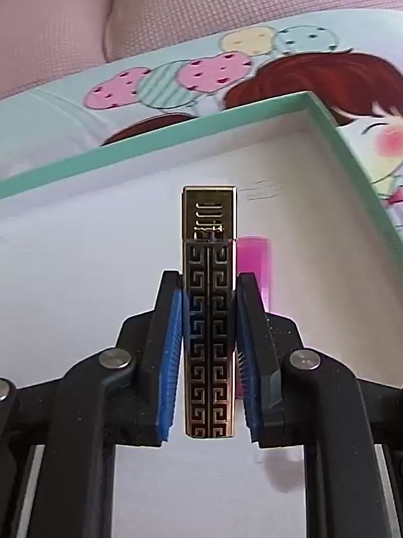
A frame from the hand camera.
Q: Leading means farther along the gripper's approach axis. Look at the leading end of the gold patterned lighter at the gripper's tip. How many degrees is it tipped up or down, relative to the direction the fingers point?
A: 67° up
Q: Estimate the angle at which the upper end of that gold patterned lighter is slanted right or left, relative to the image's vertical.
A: 1° left
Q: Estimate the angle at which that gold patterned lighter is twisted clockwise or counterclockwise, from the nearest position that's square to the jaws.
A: 1° counterclockwise
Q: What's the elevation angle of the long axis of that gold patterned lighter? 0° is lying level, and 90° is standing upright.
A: 33°
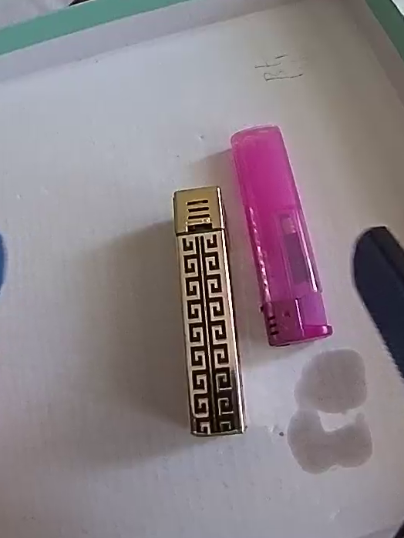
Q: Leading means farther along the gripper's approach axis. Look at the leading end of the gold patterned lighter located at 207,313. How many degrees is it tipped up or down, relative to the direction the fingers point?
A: 40° up
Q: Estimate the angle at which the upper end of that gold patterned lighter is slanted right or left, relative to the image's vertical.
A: 5° left
